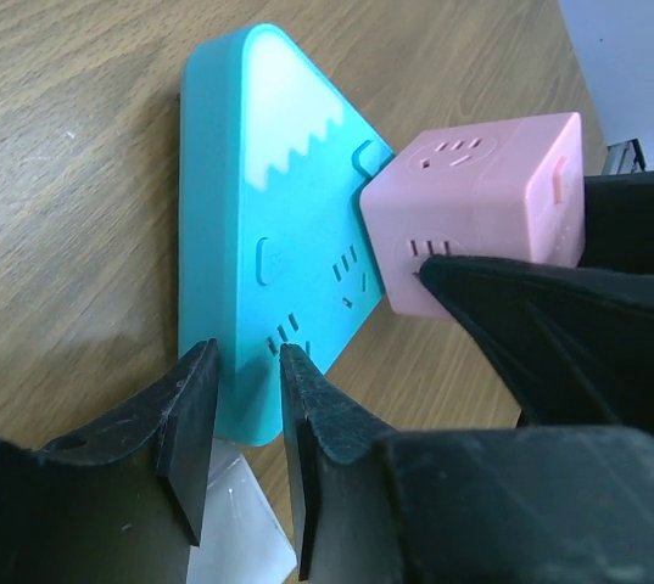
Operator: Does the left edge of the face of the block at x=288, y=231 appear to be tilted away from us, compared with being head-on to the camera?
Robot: No.
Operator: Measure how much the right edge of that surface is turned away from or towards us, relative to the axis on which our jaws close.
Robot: Away from us by 46 degrees.
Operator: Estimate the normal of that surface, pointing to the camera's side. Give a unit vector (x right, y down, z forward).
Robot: [0.79, 0.09, -0.60]
